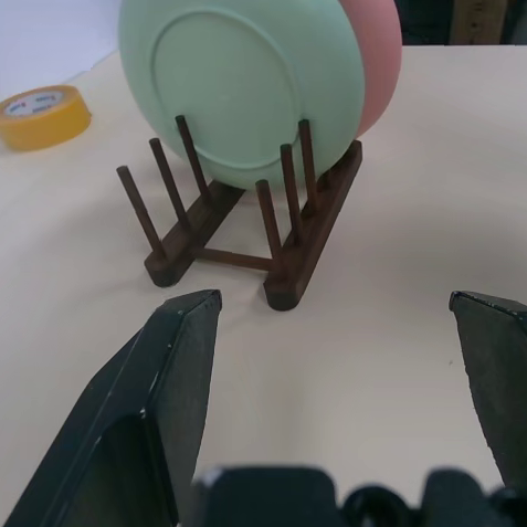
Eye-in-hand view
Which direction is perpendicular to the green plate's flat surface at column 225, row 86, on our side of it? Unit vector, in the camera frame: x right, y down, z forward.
(-0.37, 0.69, -0.63)
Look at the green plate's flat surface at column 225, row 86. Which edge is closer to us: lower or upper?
upper
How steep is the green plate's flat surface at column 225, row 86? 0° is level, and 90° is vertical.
89°
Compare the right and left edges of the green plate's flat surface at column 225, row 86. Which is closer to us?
right
